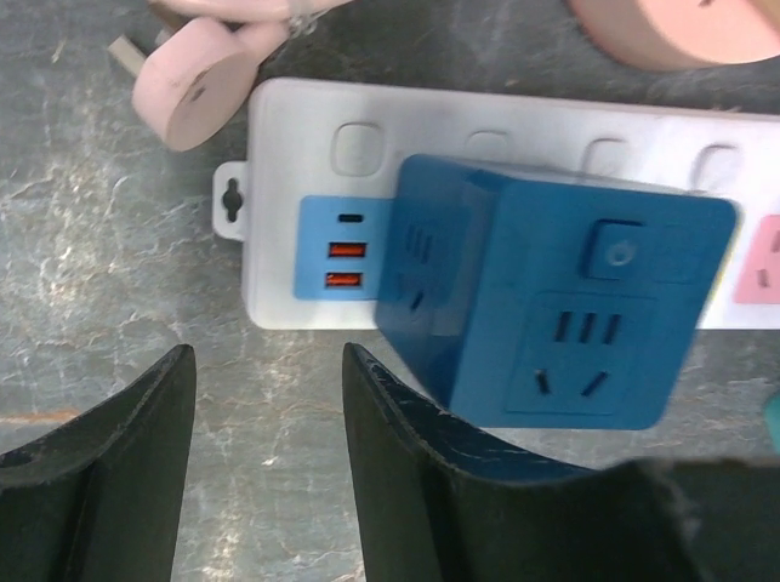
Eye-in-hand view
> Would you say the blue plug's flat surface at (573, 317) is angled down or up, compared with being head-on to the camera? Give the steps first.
Normal (right, down, forward): (0.31, 0.32, -0.90)
Result: down
